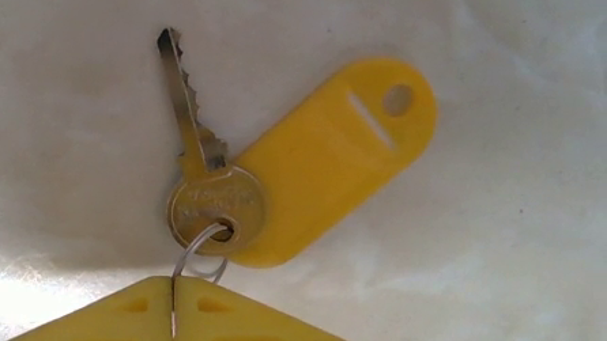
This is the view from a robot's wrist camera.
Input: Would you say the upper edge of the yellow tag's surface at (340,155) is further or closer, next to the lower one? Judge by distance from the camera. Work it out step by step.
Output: Normal (right, down, forward): x=0.32, y=0.36, z=-0.88
Result: closer
